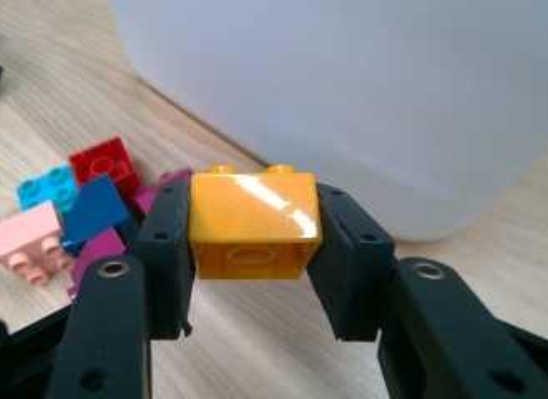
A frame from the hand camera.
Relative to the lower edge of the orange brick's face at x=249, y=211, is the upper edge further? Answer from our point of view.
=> Yes.
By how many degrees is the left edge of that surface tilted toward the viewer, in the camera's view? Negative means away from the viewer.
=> 0
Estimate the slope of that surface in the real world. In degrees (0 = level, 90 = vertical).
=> 6 deg.
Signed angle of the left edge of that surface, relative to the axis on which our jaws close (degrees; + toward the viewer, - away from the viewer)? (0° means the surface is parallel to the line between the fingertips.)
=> -4
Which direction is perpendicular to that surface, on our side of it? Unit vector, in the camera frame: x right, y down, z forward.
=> (0.06, -0.48, -0.88)
